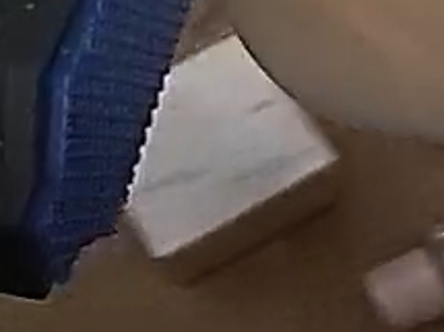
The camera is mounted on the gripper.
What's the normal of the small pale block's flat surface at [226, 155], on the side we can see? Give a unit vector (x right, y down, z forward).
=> (-0.09, -0.17, -0.98)
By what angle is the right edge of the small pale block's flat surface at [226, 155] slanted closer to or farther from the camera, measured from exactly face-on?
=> 5 deg closer to the camera
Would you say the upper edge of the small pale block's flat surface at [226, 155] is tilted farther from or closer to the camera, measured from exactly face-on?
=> farther from the camera
